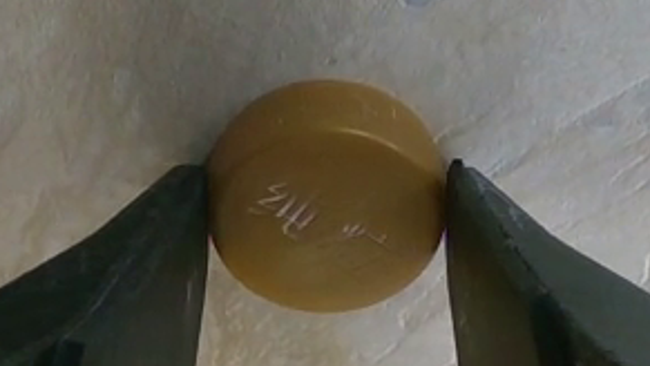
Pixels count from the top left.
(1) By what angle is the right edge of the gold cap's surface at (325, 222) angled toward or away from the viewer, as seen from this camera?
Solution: 0 degrees
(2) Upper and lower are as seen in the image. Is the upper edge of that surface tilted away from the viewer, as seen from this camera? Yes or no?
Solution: no
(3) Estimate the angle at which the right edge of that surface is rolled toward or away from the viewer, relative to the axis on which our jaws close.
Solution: 0 degrees
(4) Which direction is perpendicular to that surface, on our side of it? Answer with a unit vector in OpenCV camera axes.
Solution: (0.00, 0.52, -0.85)
